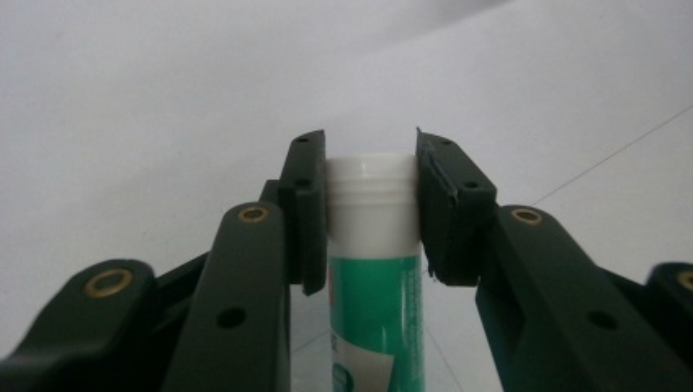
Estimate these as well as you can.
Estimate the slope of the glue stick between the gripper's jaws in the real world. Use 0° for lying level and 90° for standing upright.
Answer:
16 deg
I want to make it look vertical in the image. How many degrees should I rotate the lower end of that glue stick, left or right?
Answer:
turn it 1 deg left
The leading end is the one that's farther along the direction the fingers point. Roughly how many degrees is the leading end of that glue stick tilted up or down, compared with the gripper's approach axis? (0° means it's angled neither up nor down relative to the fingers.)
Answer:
72 deg up
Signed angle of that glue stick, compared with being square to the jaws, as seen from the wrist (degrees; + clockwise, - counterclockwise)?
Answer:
-1
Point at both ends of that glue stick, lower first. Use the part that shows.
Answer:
x=378, y=391 and x=372, y=154
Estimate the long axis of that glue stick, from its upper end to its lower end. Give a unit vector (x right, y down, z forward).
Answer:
(0.02, 1.00, -0.01)
